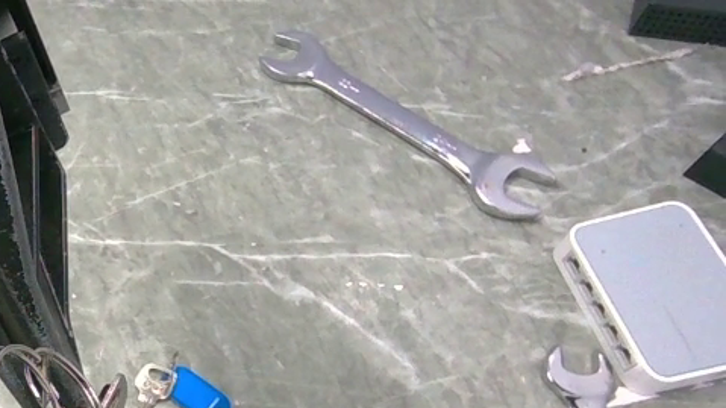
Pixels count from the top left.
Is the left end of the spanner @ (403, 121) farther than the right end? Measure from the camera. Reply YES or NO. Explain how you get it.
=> Ends: left (270, 42); right (545, 208)
Axis, right to left (right, down, forward): [-0.78, -0.57, 0.25]
Result: YES
